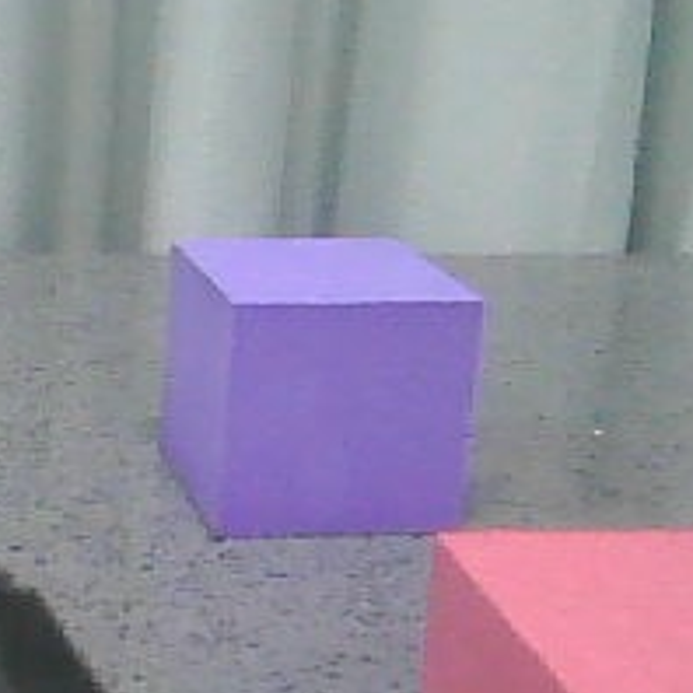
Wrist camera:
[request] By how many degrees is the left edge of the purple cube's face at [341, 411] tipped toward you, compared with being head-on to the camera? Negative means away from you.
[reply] 20
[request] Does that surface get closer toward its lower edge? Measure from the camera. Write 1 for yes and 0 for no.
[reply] 0
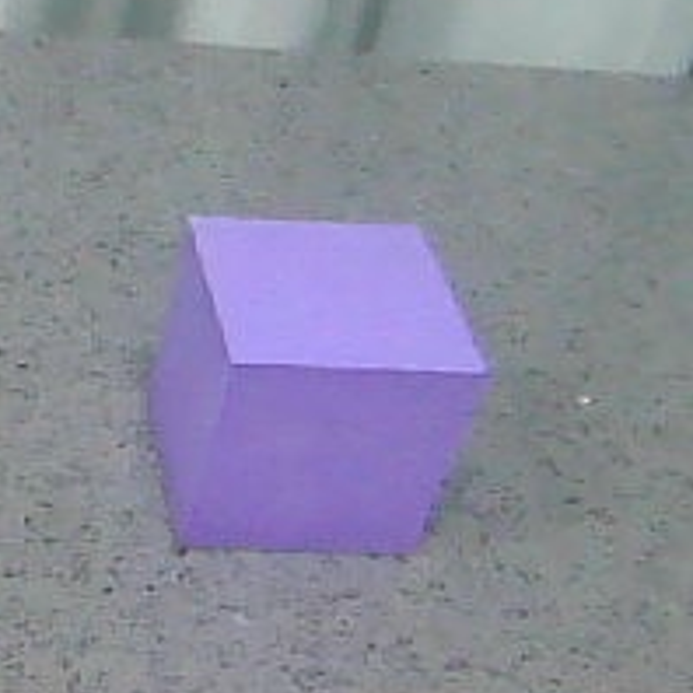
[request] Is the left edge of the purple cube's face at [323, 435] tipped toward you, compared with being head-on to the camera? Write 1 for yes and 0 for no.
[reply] 1
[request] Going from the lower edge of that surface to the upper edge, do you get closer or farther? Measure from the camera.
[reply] closer
